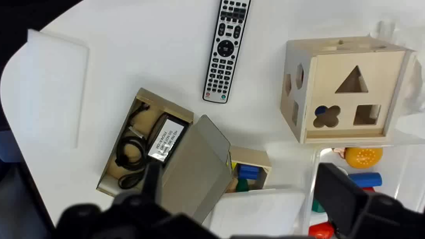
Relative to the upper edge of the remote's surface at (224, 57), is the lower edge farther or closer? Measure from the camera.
farther
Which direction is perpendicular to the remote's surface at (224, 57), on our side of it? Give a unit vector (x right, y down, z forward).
(0.01, 0.39, -0.92)
